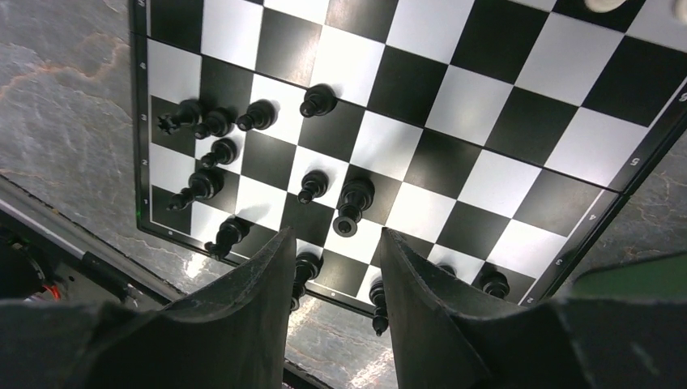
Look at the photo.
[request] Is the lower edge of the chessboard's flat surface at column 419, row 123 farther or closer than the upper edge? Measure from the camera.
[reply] Farther.
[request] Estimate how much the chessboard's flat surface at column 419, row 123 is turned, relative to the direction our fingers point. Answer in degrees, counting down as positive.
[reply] -24
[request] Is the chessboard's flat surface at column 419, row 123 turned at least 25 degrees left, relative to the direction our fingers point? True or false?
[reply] False.
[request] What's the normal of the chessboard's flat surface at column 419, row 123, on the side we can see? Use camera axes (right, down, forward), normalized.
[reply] (-0.22, 0.44, -0.87)
